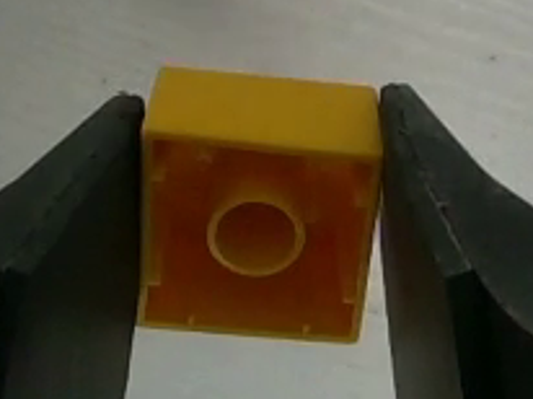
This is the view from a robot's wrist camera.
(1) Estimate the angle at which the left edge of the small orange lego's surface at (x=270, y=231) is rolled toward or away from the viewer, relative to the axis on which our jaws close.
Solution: away from the viewer by 2 degrees
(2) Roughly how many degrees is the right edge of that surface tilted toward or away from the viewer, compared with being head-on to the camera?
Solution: toward the viewer by 5 degrees
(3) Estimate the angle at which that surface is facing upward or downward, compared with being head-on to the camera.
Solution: downward by 36 degrees
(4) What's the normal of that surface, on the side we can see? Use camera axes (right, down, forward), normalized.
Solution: [-0.07, 0.56, -0.83]
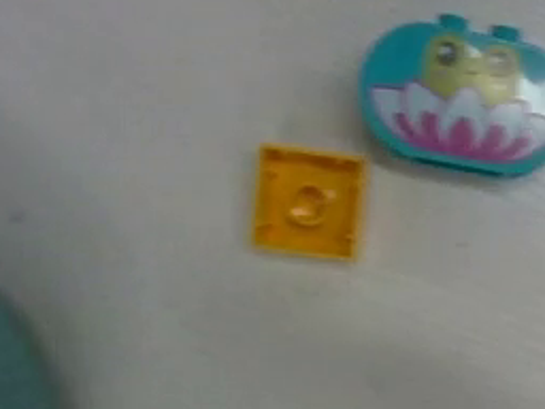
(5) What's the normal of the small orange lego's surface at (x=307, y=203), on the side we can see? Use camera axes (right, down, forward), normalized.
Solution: [-0.24, -0.03, -0.97]
